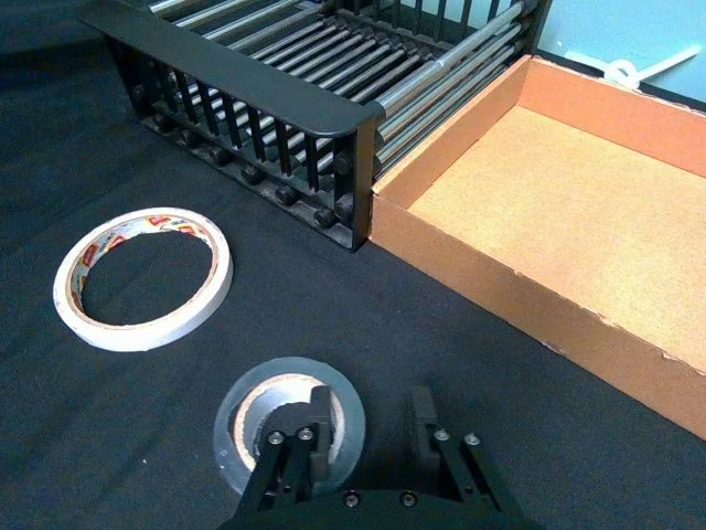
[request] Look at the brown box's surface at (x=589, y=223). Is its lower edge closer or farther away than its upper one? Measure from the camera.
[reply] Closer.
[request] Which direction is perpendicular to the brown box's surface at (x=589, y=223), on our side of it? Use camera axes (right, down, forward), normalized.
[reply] x=0.00, y=-0.63, z=-0.78
